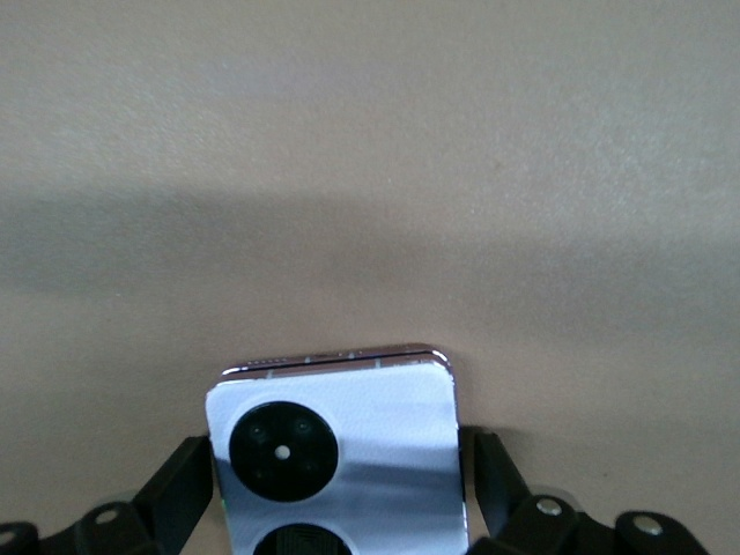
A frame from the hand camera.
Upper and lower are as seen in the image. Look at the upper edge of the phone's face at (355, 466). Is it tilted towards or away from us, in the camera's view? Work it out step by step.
Normal (right, down, forward): (0.02, 0.12, -0.99)
Result: Towards
